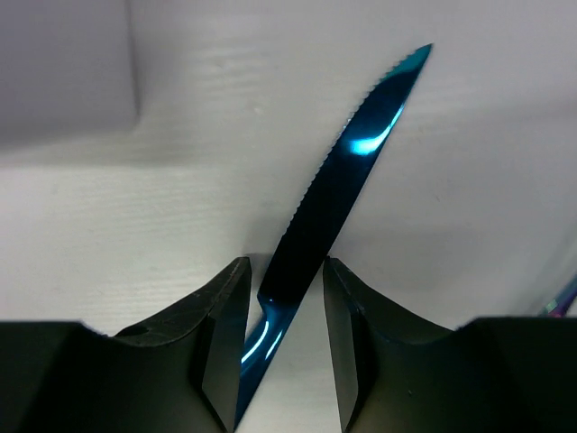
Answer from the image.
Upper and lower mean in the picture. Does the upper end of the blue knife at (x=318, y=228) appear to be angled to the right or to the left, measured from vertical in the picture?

right

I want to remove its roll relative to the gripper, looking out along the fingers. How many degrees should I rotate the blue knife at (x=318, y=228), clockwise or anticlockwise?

turn it 29° anticlockwise

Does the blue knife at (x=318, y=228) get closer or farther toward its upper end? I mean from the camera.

closer

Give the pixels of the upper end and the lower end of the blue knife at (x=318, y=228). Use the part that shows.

(x=412, y=37) and (x=224, y=417)

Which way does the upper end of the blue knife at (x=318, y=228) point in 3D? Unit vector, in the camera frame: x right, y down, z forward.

x=0.41, y=-0.88, z=-0.24

